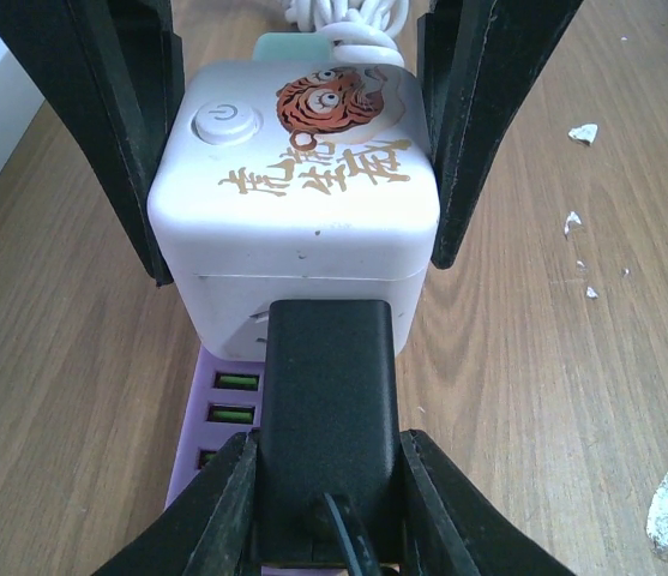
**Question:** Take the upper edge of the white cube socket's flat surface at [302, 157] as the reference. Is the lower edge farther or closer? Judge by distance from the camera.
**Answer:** closer

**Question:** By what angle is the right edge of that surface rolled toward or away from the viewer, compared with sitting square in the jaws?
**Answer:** away by 1 deg

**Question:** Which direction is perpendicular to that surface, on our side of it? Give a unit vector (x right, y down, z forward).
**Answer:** x=0.01, y=-0.53, z=-0.85

